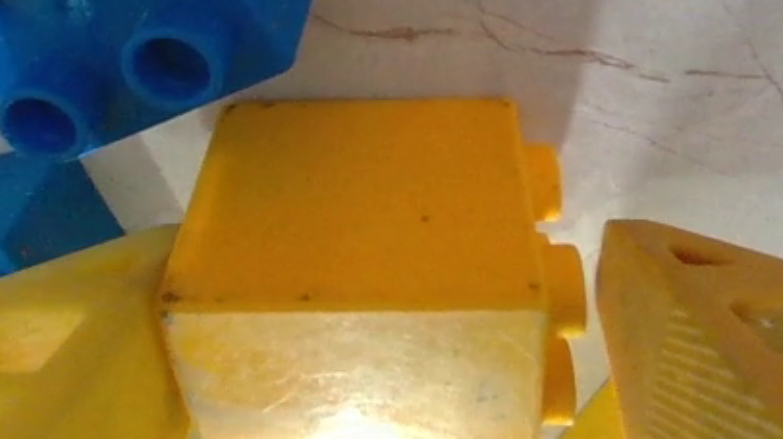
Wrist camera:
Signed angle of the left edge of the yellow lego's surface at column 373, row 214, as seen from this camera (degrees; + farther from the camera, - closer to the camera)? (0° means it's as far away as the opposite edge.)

6

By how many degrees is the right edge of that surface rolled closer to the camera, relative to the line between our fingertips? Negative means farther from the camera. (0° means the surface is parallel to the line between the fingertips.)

3

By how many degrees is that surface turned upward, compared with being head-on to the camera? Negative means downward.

43

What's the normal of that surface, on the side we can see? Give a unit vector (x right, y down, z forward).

[-0.06, -0.68, -0.73]

